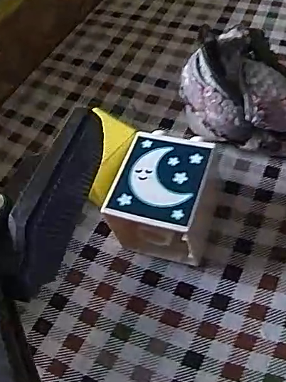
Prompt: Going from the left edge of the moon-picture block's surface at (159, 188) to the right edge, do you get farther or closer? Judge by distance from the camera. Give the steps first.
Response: Normal (right, down, forward): x=-0.20, y=-0.53, z=-0.83
Result: Closer.

